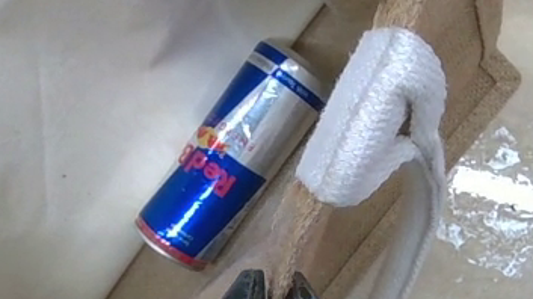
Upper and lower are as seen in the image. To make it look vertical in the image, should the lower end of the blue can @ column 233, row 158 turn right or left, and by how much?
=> turn it right by 34°
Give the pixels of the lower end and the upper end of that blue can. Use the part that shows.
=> column 166, row 257 and column 301, row 58
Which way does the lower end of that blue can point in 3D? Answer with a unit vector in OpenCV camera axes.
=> [-0.56, 0.83, -0.02]
